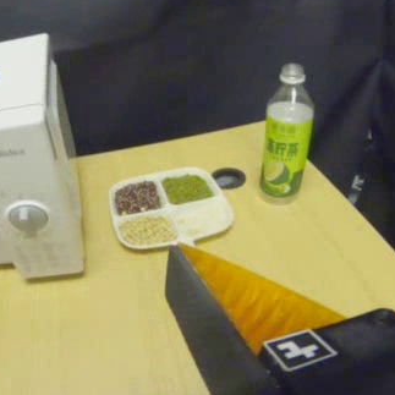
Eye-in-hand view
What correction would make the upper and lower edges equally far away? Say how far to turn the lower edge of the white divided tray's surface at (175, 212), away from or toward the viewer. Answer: Turn it away from the viewer by 46°
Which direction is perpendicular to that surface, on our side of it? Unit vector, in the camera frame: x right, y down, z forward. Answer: (-0.03, -0.75, -0.66)
